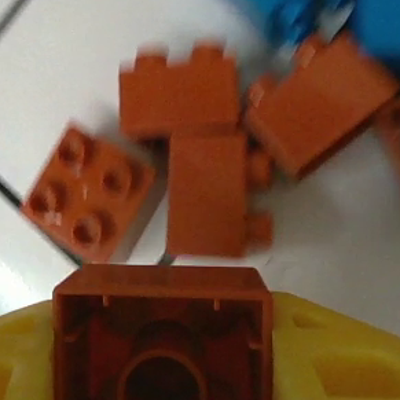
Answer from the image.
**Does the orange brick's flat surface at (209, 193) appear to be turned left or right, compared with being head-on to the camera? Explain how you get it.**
Normal (right, down, forward): [-0.17, 0.00, -0.98]
Result: left

